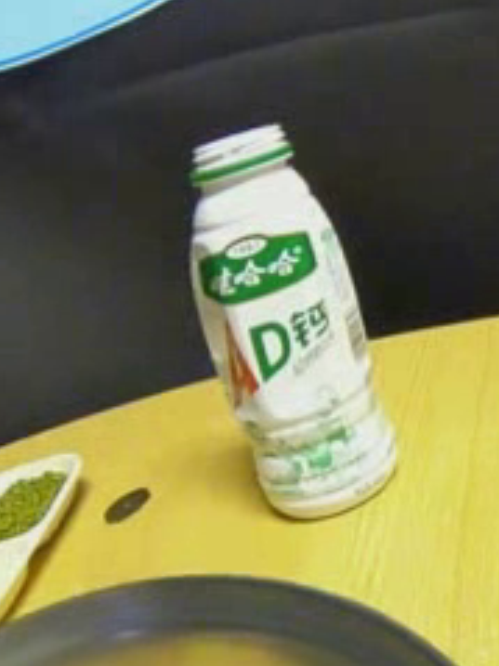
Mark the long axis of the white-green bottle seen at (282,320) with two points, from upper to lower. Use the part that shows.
(240,132) and (344,510)
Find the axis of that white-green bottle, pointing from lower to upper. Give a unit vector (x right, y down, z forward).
(-0.31, -0.93, -0.19)
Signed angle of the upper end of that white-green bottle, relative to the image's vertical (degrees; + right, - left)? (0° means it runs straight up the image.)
-15
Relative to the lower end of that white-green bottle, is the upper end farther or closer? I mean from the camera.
closer
